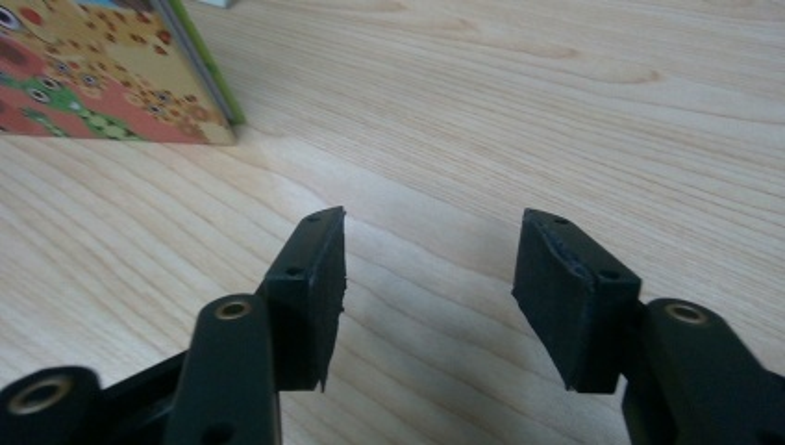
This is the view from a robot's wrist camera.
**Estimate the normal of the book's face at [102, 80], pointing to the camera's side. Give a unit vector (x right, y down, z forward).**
[-0.10, 0.84, -0.53]

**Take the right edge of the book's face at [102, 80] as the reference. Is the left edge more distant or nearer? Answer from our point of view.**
more distant

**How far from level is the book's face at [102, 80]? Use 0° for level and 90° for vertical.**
88 degrees

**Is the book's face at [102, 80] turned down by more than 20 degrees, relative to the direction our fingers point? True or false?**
true

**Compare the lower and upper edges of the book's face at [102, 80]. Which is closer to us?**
upper

